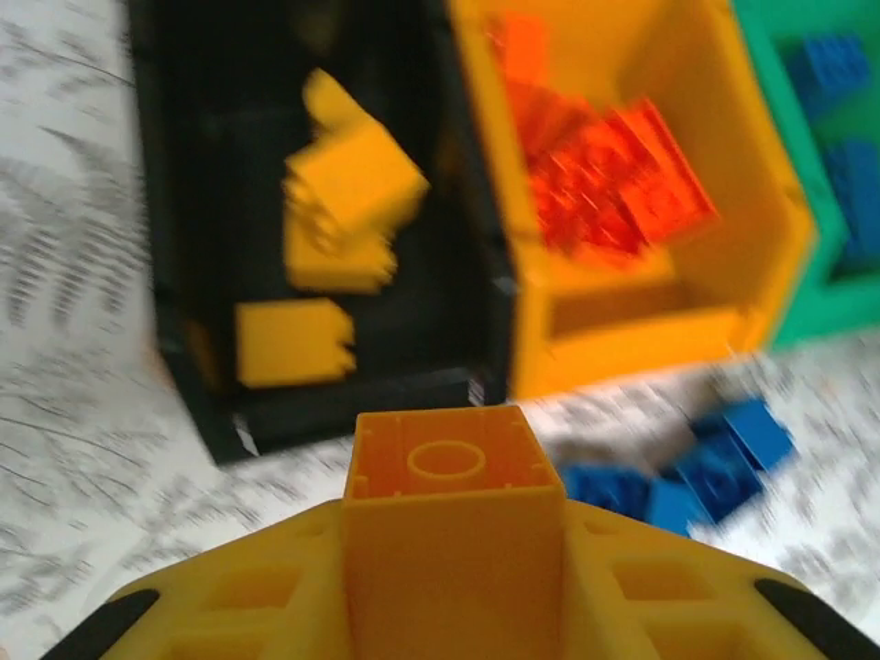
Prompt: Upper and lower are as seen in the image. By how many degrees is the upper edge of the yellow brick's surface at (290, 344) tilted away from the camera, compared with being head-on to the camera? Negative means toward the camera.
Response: 11

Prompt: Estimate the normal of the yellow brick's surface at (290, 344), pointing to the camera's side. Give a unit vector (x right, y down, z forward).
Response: (0.14, -0.21, -0.97)

